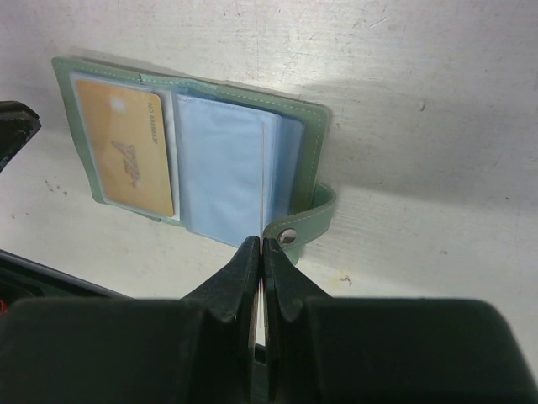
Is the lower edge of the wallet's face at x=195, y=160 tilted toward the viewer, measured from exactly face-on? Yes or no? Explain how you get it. Normal (right, down, forward): [-0.34, 0.53, -0.78]
Result: No.
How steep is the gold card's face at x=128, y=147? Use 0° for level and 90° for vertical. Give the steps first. Normal (right, down, forward): [-0.31, 0.56, -0.77]
Up: [-0.34, 0.53, -0.77]
Result: 2 deg.
